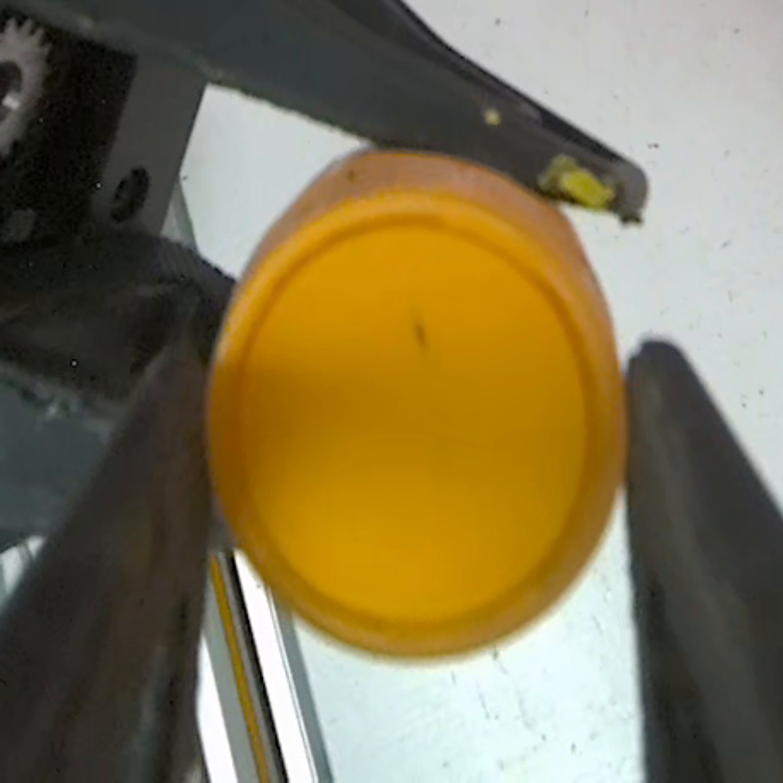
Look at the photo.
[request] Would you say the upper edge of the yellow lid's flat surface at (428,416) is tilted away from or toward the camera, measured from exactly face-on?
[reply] toward the camera
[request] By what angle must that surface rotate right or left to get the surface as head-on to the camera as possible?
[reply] turn it right by 5°
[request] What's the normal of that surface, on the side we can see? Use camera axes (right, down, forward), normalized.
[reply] [-0.11, 0.33, -0.94]
